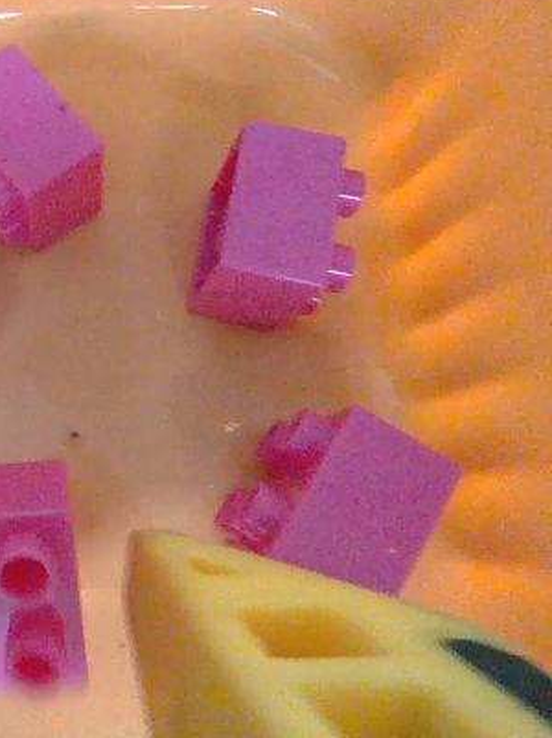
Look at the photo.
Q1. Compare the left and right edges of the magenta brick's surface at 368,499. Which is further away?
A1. Right.

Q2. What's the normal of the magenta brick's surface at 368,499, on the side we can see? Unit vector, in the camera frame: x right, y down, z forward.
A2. [0.24, -0.24, -0.94]

